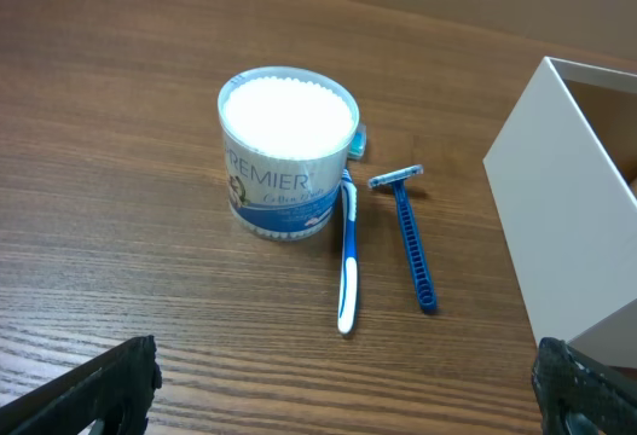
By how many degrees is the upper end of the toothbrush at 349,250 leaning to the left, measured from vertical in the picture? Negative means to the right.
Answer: 0
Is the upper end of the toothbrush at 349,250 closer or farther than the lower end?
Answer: Farther
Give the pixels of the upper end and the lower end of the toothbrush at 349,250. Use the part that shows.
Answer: 349,169 and 348,334
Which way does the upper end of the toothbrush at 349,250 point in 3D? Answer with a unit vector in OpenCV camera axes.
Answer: [0.05, -0.79, 0.61]
